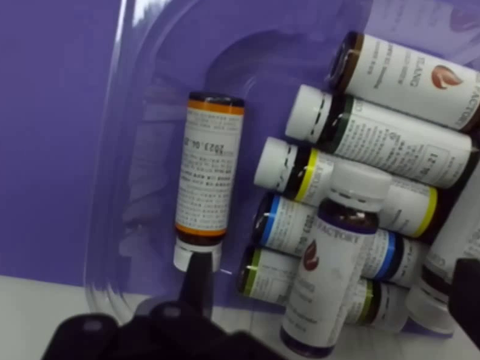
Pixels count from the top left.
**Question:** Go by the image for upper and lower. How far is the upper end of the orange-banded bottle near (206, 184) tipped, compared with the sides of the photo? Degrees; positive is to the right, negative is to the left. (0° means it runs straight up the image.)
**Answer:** 7

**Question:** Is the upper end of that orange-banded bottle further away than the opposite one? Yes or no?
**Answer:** No

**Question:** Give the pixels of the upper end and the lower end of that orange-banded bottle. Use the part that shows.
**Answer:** (216, 93) and (196, 272)

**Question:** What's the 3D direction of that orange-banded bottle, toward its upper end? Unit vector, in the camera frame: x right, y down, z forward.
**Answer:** [0.14, -0.96, -0.26]

